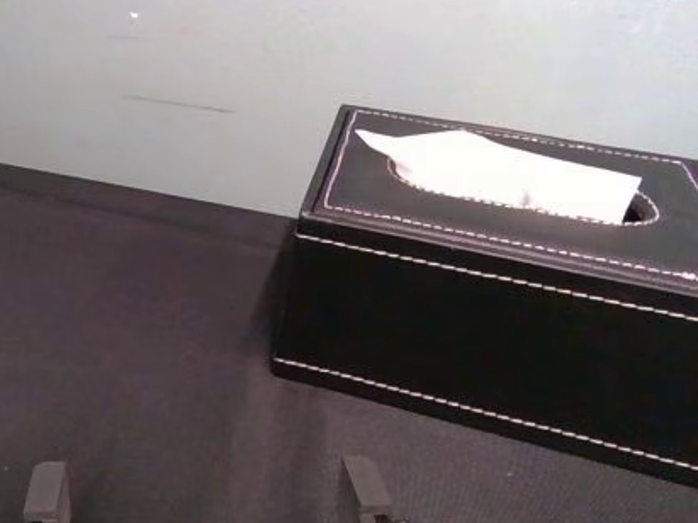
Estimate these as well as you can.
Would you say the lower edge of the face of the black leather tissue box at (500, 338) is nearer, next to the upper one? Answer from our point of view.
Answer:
nope
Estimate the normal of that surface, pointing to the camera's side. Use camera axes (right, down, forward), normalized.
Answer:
[-0.13, 0.55, -0.82]
